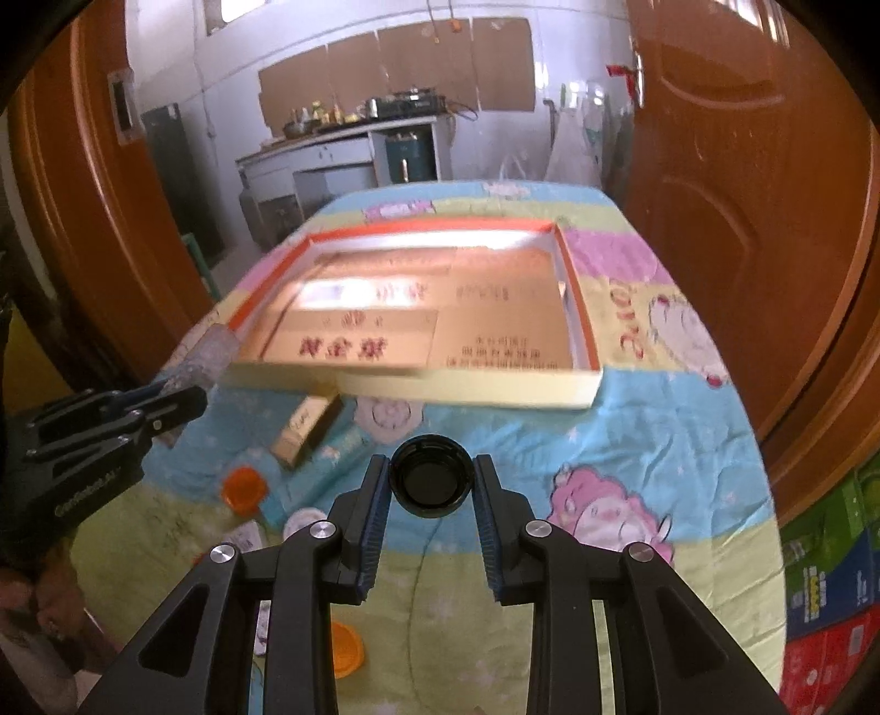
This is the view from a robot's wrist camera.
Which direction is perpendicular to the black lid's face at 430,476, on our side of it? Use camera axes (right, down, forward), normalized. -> (-0.10, -0.29, -0.95)
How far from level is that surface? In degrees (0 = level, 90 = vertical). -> 29 degrees
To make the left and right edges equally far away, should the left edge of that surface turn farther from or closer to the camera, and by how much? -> turn it closer to the camera by 8 degrees
